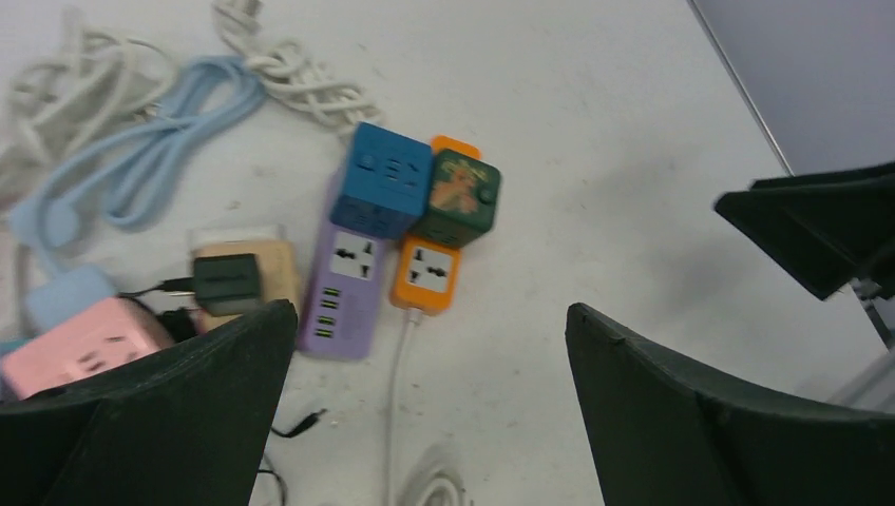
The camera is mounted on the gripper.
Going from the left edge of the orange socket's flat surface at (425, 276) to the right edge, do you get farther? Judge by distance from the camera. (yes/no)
Yes.
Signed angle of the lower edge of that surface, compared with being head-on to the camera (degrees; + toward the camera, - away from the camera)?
10
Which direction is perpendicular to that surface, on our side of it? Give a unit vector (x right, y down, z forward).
(0.31, -0.21, -0.93)
